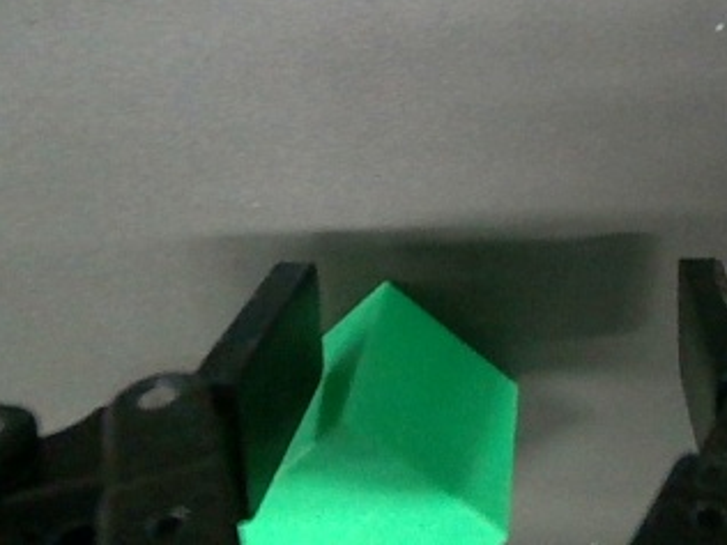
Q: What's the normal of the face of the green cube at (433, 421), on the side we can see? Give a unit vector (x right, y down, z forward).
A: (0.61, -0.60, -0.52)
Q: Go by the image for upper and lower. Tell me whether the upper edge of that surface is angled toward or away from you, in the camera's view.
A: Away
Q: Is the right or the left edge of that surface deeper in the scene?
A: Right
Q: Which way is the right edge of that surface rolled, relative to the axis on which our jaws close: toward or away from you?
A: Away
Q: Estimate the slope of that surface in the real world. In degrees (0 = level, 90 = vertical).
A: 88 deg
